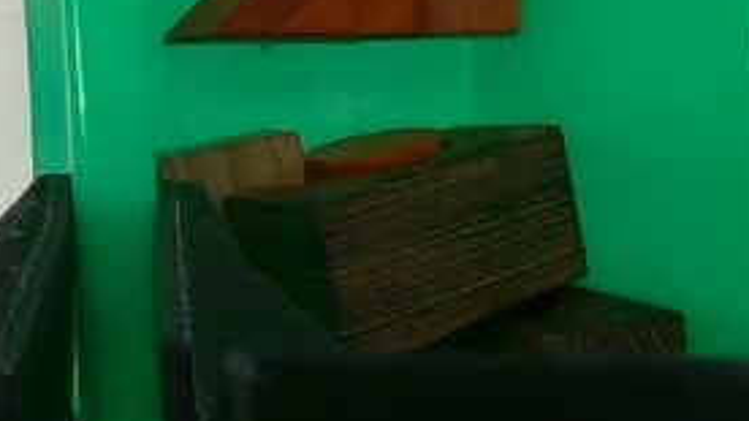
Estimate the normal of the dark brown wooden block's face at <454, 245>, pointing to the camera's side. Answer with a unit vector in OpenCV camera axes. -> [0.64, -0.07, -0.77]
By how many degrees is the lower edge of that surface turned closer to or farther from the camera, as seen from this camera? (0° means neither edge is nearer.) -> Closer by 4 degrees.
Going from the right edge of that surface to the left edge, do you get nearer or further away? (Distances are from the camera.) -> Nearer.
